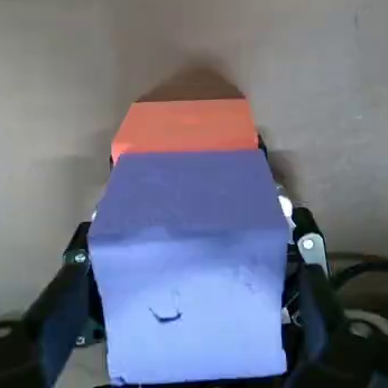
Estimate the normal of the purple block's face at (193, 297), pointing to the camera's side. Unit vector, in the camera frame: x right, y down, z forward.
(-0.03, 0.47, -0.88)

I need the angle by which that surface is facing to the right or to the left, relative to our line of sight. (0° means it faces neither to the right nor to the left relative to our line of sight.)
2° left

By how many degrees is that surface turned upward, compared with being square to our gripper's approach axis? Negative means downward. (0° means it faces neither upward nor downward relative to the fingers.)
-12

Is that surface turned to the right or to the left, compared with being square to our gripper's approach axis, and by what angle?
2° right

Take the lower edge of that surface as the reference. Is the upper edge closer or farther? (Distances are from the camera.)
closer

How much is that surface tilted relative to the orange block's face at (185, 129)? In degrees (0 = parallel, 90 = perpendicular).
89°

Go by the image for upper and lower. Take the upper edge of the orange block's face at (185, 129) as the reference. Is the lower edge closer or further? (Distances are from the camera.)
closer

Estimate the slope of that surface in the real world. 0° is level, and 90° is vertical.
89°

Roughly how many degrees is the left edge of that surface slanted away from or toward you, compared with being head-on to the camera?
4° away

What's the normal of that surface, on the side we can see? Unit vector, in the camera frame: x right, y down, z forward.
(-0.02, -0.88, -0.48)

